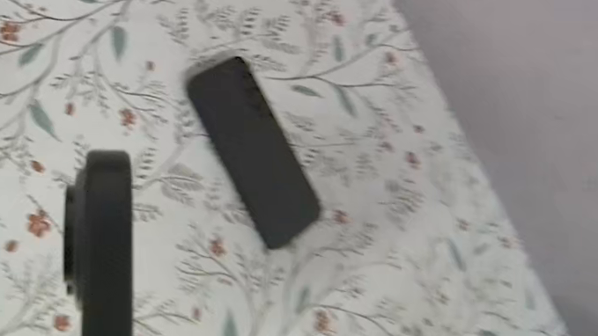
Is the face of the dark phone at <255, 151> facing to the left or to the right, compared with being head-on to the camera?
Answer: right
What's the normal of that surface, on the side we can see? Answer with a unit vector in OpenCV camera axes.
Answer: x=0.68, y=-0.27, z=-0.68
